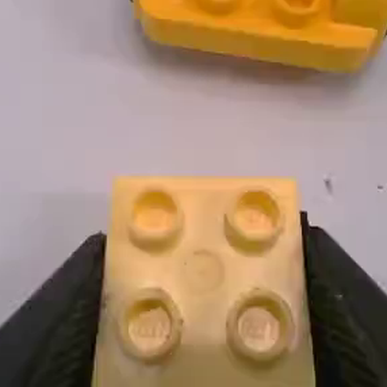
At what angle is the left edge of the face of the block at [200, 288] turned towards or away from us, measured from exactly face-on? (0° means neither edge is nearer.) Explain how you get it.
Normal (right, down, forward): [-0.01, -0.28, -0.96]
Result: 0 degrees

